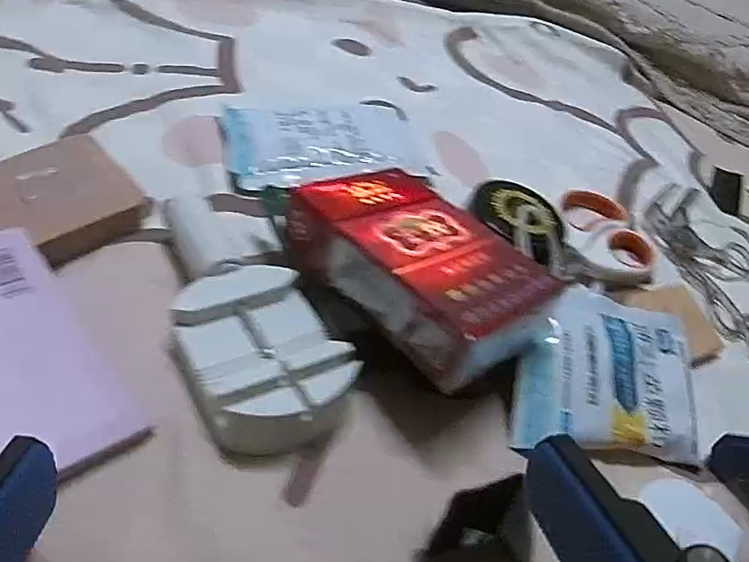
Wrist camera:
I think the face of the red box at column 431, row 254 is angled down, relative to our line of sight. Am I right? No.
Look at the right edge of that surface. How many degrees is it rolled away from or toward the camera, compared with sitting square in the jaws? Away by 6 degrees.
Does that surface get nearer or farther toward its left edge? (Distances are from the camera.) Nearer.
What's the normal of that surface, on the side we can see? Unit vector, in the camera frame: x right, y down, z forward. x=0.21, y=-0.78, z=-0.59
